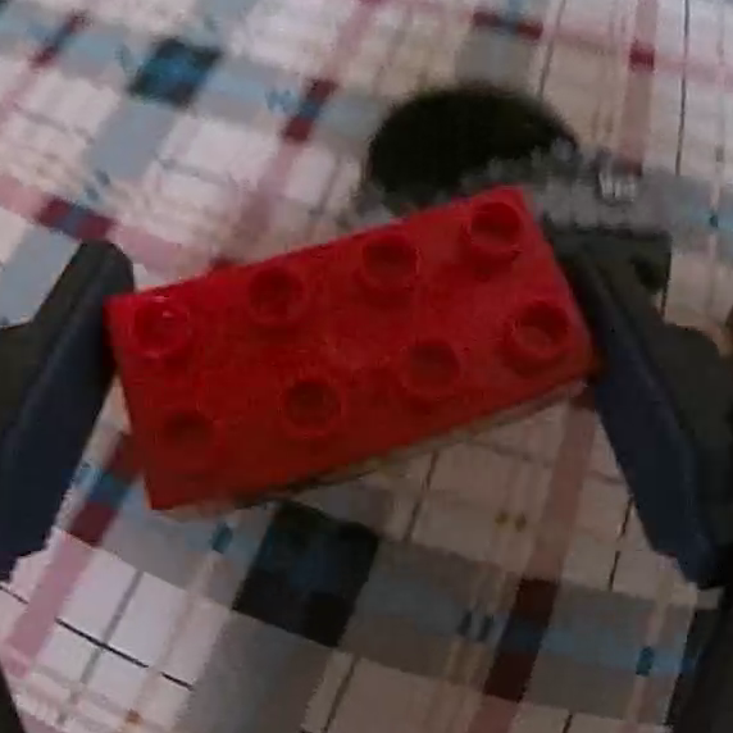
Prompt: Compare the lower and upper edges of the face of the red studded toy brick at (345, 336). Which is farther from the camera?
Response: The upper edge

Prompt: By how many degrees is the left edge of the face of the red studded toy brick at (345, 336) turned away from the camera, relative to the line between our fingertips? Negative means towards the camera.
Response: 0

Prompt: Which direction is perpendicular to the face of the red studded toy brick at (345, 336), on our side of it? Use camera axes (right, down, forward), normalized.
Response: (0.03, -0.29, -0.96)

